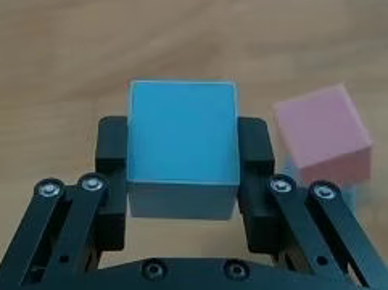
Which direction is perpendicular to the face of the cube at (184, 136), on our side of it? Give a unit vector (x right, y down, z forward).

(0.01, -0.44, -0.90)

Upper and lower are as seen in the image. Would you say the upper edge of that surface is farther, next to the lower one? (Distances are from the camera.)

Yes

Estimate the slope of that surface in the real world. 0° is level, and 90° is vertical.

12 deg

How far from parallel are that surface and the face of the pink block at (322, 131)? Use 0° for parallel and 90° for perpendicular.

12 deg

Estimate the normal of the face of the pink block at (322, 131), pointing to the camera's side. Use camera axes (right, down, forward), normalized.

(-0.18, -0.49, -0.85)

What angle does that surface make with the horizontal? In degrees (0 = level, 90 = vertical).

1 deg

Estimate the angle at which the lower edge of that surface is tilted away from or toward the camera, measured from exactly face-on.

Toward by 31 deg

